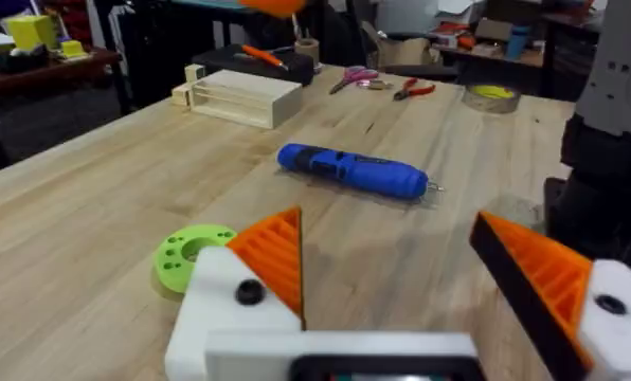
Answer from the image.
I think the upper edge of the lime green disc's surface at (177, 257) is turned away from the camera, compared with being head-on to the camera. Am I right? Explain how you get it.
Normal (right, down, forward): (0.03, -0.84, -0.54)
Result: Yes.
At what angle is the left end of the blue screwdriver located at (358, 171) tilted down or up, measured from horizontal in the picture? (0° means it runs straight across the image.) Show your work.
Ends: left (278, 151); right (443, 192)
Result: 14 degrees up.
